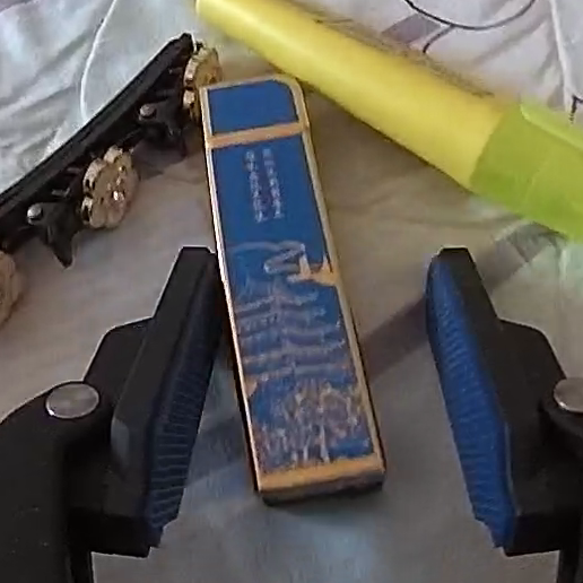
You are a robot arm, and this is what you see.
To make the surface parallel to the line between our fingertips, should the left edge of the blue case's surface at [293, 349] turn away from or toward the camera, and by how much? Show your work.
Normal (right, down, forward): (-0.03, -0.41, -0.91)
Line between the fingertips: (1.00, 0.01, -0.04)
Result: 0 degrees
